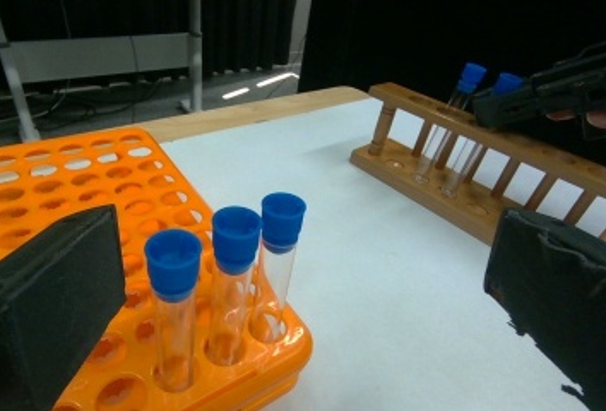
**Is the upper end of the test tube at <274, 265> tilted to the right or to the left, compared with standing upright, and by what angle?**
To the left by 1°

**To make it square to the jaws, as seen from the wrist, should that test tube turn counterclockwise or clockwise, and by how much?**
Turn it counterclockwise by 6°

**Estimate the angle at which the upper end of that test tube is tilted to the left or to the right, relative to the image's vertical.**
To the right by 8°

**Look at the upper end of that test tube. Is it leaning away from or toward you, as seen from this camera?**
Toward me

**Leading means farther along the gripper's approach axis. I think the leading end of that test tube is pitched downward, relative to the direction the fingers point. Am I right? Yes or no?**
Yes

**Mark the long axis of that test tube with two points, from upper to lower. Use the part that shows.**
<285, 192> and <263, 341>

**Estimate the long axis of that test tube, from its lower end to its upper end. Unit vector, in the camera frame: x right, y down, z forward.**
(0.15, -0.82, -0.55)

